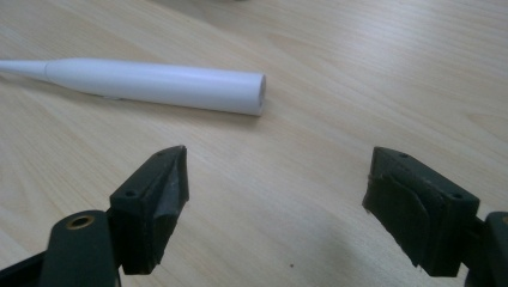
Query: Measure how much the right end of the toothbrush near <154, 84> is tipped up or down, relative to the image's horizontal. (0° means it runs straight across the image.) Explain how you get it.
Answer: Ends: right <264, 97>; left <0, 65>
Result: 7 deg down
